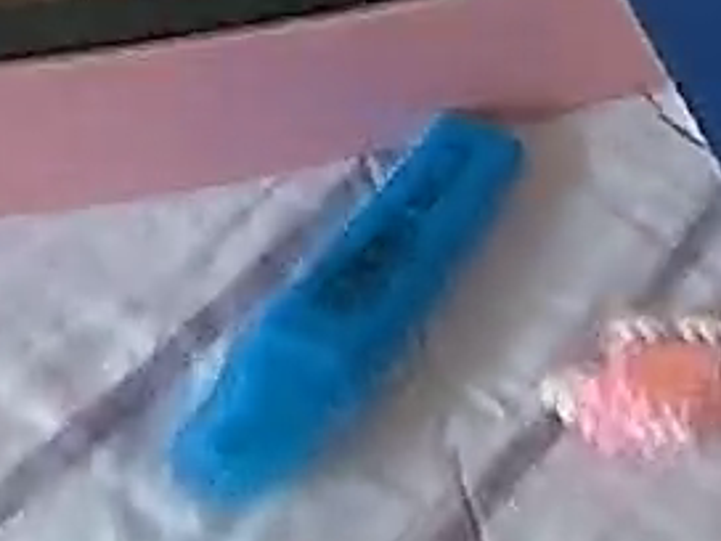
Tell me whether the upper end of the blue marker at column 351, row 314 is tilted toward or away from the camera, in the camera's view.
away
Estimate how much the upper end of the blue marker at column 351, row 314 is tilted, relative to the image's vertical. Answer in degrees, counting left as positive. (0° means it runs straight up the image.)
-38
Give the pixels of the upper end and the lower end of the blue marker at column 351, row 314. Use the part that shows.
column 495, row 118 and column 197, row 502
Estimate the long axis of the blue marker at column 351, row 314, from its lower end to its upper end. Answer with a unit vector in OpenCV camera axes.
[0.48, -0.67, 0.57]
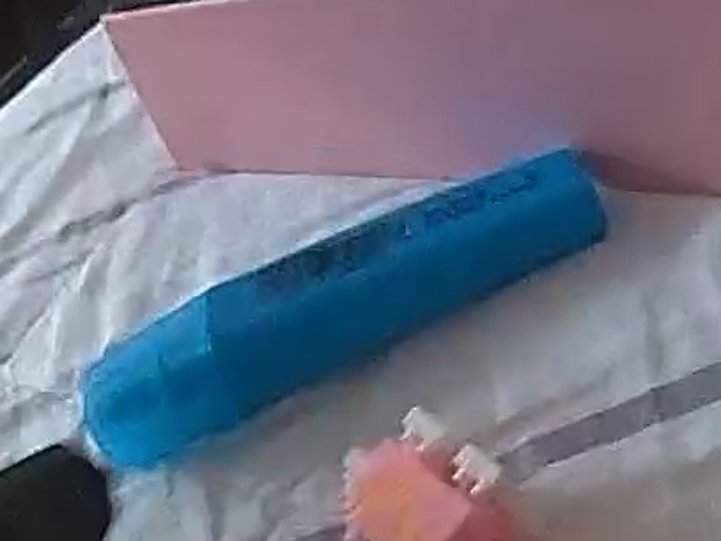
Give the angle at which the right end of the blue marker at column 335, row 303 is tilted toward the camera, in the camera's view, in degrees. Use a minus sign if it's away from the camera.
5
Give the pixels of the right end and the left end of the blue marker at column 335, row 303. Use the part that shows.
column 595, row 185 and column 88, row 433
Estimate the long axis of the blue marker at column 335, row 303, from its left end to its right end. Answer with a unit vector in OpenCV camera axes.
[0.92, -0.40, -0.05]
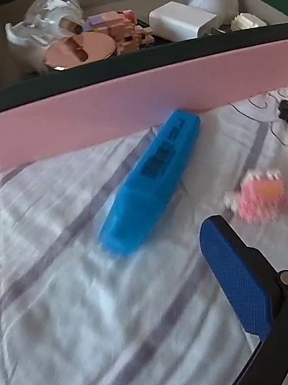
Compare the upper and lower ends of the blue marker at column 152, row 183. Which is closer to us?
lower
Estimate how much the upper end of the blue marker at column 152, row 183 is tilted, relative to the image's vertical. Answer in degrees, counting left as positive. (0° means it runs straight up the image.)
-29
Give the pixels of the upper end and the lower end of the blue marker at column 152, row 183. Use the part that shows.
column 189, row 112 and column 112, row 252
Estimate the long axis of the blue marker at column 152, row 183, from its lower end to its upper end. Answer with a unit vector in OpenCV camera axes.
[0.42, -0.74, 0.52]
